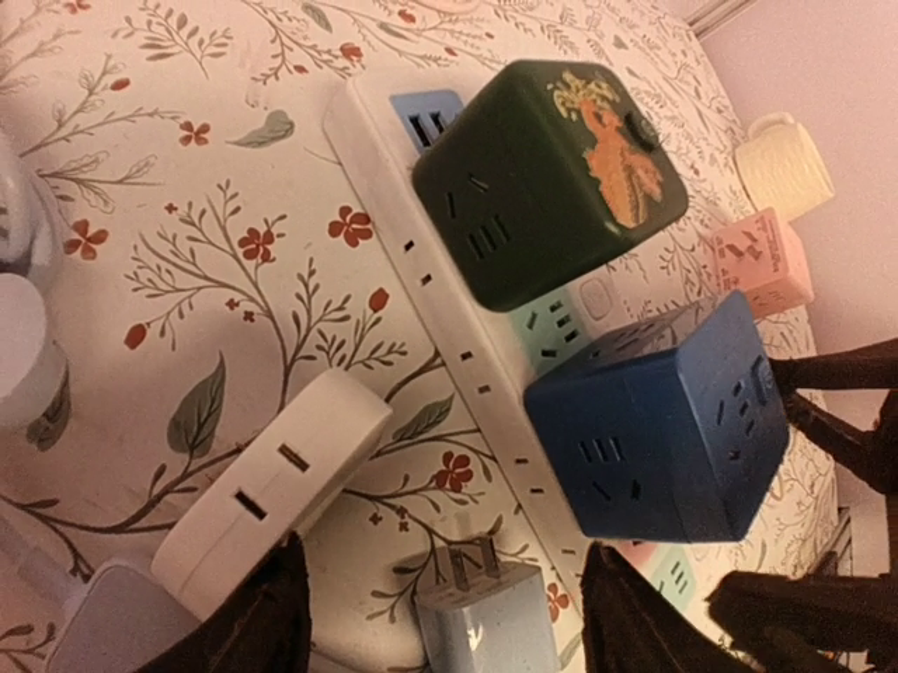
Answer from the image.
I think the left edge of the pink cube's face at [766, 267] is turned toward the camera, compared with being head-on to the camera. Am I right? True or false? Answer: False.
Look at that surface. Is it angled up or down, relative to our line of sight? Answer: Up.
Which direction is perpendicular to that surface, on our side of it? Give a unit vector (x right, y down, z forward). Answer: x=-0.85, y=-0.23, z=-0.47
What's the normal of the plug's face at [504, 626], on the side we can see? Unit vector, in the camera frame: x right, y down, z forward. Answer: x=0.51, y=-0.26, z=-0.82
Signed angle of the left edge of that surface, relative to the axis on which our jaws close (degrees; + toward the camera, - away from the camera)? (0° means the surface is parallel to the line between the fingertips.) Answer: 31
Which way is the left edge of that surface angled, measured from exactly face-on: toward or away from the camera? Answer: Toward.
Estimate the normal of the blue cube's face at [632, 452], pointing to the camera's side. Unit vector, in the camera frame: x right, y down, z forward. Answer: x=-0.74, y=0.36, z=-0.57
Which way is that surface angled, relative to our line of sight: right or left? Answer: Left.
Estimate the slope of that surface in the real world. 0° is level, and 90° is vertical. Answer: 89°.
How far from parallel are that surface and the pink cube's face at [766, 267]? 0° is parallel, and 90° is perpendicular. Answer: 35°.
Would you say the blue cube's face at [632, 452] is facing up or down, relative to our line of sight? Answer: Down.
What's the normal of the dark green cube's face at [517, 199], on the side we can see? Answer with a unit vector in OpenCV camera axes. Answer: x=-0.70, y=0.42, z=-0.57
